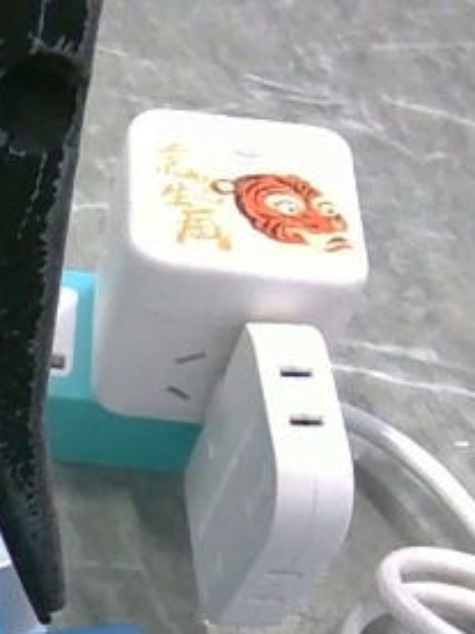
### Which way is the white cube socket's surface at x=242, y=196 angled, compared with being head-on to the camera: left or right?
Right

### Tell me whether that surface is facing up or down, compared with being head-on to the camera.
Up

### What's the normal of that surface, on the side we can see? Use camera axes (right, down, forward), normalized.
[0.24, -0.67, -0.70]

